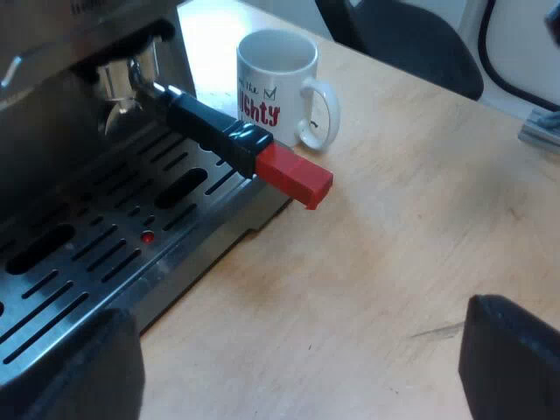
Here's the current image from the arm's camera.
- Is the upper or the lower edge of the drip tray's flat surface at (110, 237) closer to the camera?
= The lower edge.
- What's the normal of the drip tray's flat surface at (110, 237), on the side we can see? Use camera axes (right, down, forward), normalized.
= (0.05, -0.67, -0.74)
